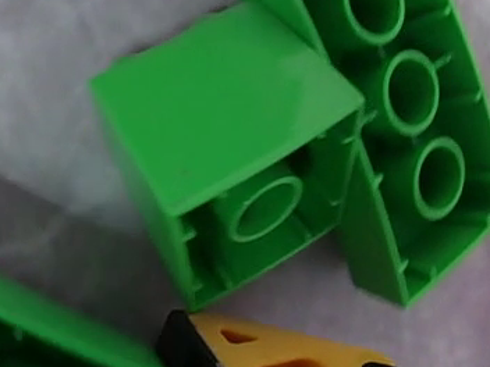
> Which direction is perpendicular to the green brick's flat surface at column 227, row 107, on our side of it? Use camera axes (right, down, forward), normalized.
(-0.04, -0.63, -0.78)
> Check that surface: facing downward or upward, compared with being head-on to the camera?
Upward
